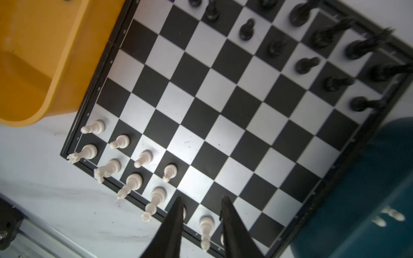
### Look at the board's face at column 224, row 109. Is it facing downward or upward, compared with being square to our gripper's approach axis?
upward

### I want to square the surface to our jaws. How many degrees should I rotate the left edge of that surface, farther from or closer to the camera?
turn it 5° closer to the camera

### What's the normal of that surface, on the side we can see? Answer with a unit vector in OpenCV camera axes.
(-0.04, 0.16, -0.99)

